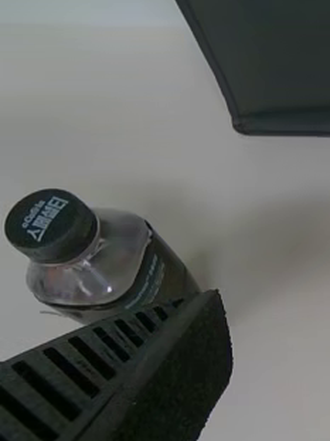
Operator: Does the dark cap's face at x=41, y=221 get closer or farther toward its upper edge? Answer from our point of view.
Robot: Farther.
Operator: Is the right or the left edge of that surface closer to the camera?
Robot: Right.
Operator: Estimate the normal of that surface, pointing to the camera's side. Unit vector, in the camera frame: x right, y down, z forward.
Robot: x=-0.36, y=-0.49, z=-0.79
